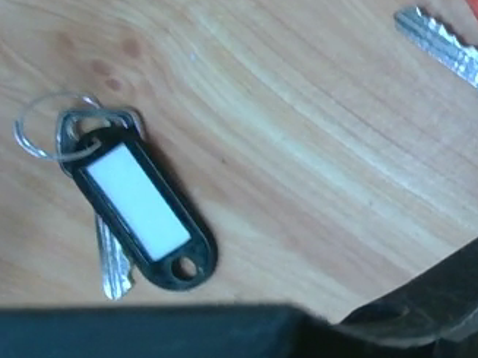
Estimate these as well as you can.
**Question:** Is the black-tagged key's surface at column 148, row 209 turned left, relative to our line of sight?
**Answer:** yes

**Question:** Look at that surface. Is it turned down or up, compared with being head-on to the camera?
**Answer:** down

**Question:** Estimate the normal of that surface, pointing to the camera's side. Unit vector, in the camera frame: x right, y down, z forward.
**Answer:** (-0.54, 0.23, -0.81)

